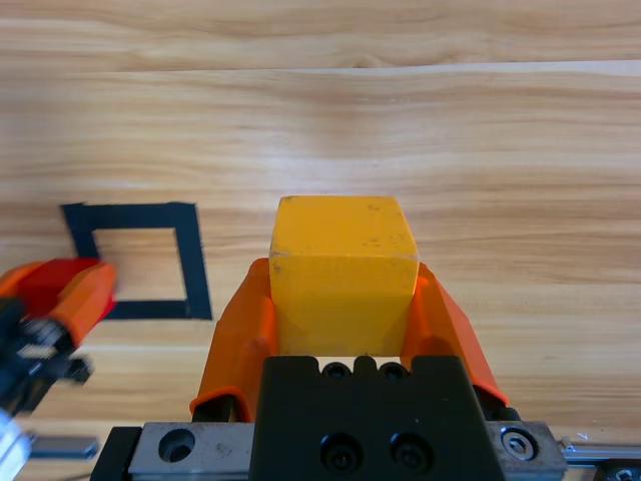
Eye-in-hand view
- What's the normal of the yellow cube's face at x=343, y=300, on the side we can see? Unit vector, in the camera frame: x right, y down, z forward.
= x=0.01, y=0.49, z=-0.87
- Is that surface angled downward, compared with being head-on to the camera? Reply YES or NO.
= YES
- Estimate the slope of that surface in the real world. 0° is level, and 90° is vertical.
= 6°
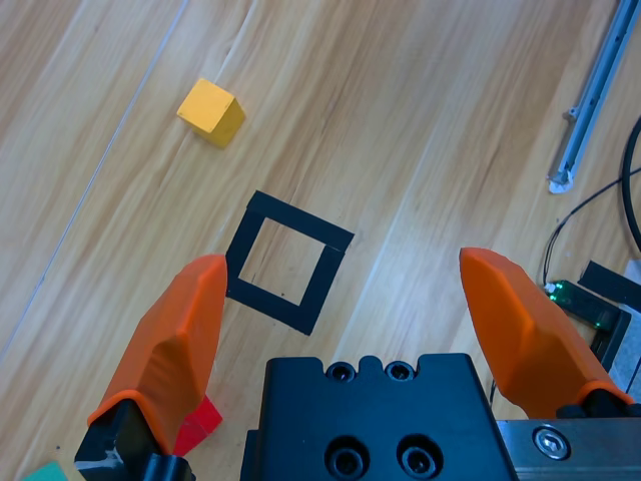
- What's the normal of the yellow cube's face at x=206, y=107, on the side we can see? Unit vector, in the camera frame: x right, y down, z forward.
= x=-0.06, y=-0.11, z=-0.99
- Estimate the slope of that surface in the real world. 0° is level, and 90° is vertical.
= 1°
